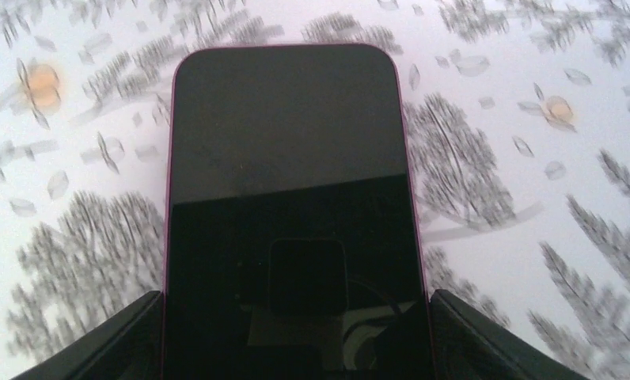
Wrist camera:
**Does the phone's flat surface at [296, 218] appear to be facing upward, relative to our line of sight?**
Yep

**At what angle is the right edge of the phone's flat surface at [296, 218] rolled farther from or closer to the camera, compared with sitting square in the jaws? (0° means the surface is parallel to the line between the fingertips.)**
Farther by 3°

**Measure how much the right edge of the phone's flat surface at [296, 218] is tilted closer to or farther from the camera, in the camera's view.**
Farther by 1°

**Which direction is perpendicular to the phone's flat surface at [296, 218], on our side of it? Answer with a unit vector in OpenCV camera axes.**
x=0.07, y=-0.24, z=-0.97

